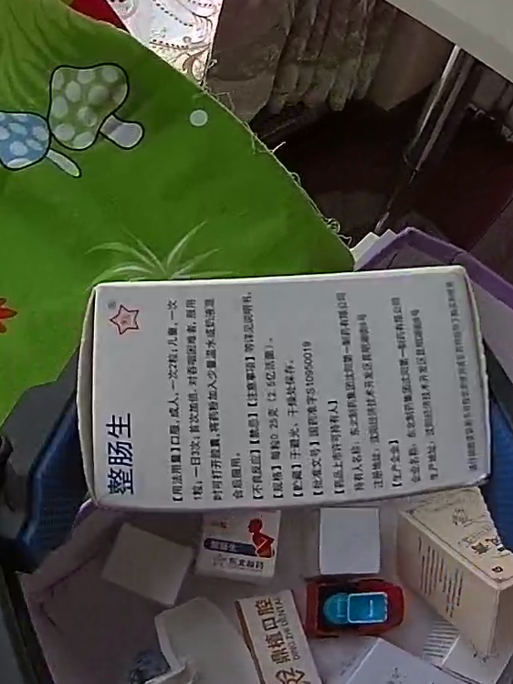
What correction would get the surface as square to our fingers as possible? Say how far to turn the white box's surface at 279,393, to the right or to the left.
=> Turn it left by 4°.
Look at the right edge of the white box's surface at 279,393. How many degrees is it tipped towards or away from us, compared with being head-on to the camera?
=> Away by 4°.
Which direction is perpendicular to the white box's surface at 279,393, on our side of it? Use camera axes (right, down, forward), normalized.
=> (0.03, -0.16, -0.99)
